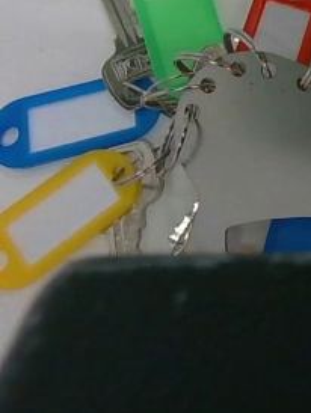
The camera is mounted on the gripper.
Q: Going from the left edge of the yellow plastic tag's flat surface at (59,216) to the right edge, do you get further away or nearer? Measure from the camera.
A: Nearer.
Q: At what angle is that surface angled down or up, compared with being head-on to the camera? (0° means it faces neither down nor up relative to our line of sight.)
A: 3° up.
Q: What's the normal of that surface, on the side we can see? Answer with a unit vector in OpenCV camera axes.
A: (-0.45, -0.05, -0.89)
